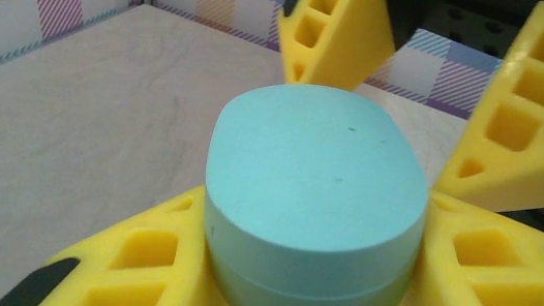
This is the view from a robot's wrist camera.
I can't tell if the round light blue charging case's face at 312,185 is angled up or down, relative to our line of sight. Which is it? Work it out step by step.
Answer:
Normal (right, down, forward): (0.02, -0.78, -0.62)
Result: up
